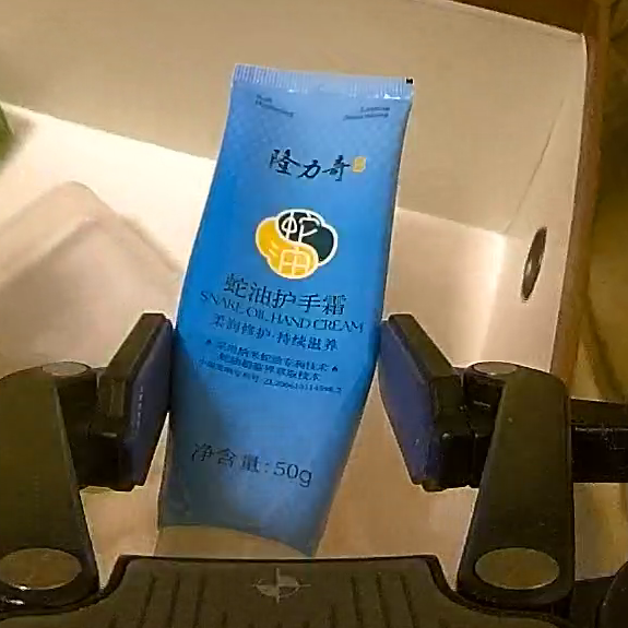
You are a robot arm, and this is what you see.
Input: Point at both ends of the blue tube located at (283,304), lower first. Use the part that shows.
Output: (235,541) and (329,65)
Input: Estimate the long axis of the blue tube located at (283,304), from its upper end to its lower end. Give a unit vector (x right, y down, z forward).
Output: (-0.16, 0.91, -0.37)
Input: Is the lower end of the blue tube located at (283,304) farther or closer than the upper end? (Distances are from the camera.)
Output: Closer
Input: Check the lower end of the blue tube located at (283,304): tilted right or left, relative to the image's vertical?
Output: Left
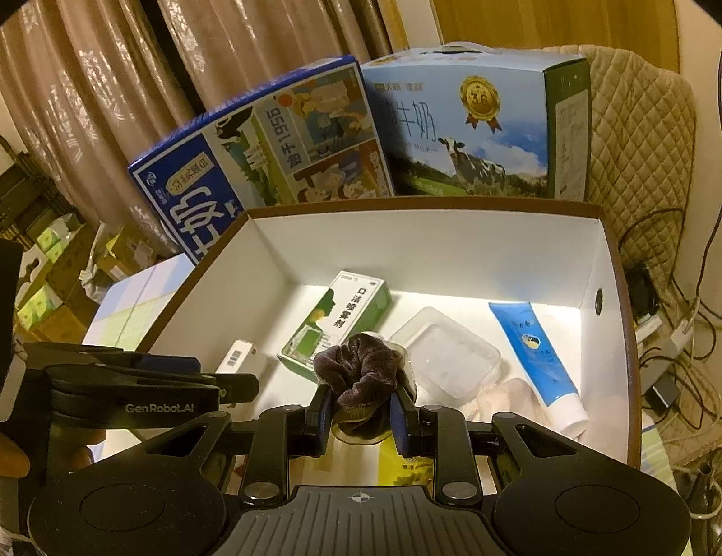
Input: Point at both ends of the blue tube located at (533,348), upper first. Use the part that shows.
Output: (502,294) and (562,403)
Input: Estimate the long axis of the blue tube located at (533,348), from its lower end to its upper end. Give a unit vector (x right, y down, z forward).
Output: (0.00, -0.48, 0.87)
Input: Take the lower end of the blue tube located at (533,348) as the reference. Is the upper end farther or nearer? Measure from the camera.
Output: Farther
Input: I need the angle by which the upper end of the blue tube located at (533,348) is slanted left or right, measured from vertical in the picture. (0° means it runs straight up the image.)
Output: 29 degrees left
